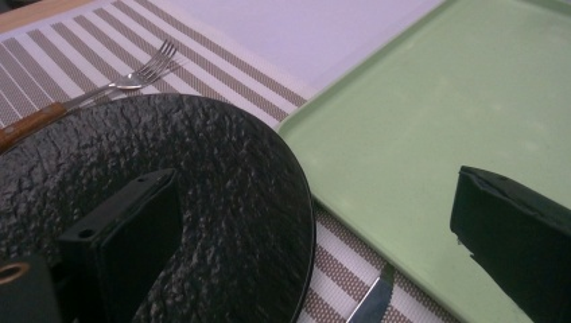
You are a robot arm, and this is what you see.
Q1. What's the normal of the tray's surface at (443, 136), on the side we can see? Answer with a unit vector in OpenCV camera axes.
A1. x=0.01, y=-0.57, z=-0.82

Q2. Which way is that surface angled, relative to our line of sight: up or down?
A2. Up.

